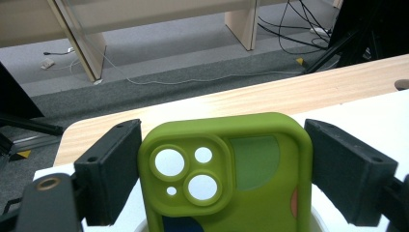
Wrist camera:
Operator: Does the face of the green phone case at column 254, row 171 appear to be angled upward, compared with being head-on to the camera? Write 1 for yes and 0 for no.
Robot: 0
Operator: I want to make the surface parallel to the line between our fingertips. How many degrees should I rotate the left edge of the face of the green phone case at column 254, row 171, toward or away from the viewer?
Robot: turn it away from the viewer by 2 degrees
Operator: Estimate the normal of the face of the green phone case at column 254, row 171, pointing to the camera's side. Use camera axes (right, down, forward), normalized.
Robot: [0.04, 0.16, -0.99]
